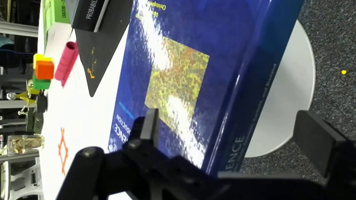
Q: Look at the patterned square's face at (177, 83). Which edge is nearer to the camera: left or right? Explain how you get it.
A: Normal (right, down, forward): x=-0.79, y=0.01, z=-0.61
Result: The right edge.
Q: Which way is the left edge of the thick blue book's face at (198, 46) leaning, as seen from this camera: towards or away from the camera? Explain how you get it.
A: Normal (right, down, forward): x=-0.79, y=0.01, z=-0.62
Result: Away from the camera.
